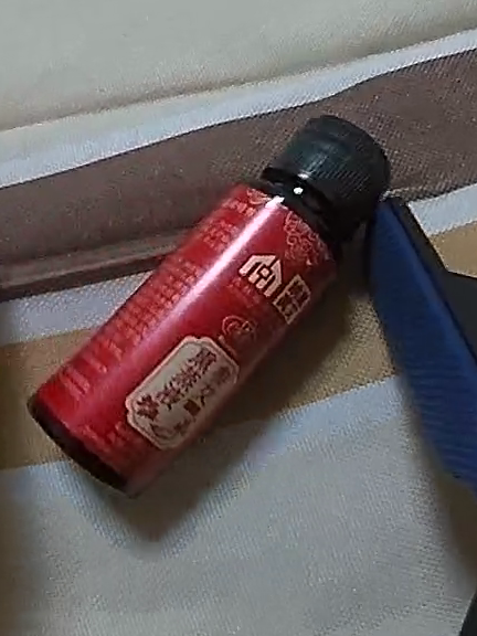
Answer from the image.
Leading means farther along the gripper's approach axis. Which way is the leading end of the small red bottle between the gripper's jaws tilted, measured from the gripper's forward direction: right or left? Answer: Right
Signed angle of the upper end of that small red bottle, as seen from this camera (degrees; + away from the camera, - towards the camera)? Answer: 13
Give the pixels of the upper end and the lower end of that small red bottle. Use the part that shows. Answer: x=368, y=133 and x=69, y=458
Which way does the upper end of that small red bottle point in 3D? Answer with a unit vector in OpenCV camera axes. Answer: x=0.65, y=-0.74, z=0.19
